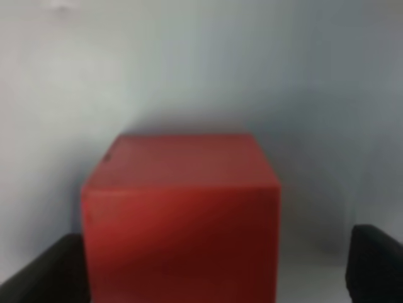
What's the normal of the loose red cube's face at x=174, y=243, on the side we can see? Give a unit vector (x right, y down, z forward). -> (0.01, 0.27, -0.96)
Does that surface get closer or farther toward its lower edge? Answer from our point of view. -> Farther.
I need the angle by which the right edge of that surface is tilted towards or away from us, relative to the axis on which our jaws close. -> 0°.
